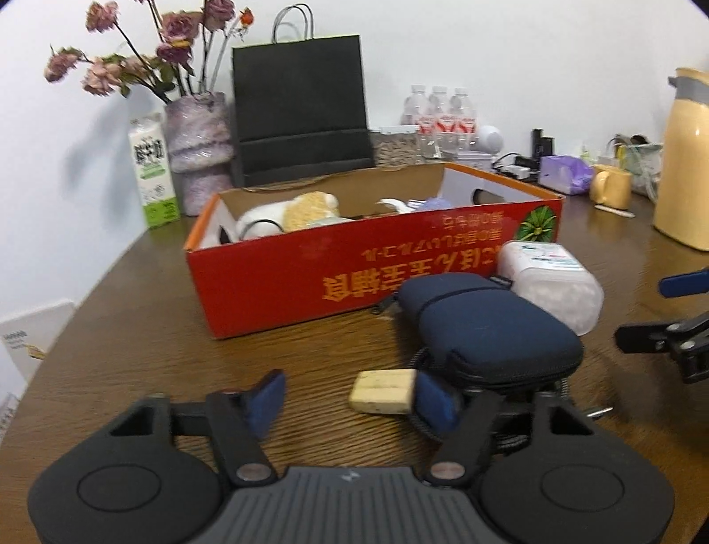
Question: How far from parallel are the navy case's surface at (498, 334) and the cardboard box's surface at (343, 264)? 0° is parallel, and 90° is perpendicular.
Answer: 80°.

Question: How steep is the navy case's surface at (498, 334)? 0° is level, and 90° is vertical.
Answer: 6°.

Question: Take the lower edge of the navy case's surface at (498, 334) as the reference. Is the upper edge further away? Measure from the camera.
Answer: Yes.

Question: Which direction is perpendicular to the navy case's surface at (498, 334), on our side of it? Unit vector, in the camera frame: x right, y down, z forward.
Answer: (-0.08, -0.94, -0.33)

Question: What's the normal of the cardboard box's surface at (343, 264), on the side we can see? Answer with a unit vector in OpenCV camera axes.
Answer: (0.30, 0.45, -0.84)

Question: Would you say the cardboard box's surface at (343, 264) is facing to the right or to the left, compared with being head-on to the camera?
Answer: Right.

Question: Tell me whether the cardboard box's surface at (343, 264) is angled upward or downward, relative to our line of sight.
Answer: Down.

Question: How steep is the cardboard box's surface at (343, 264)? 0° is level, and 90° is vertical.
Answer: 87°.

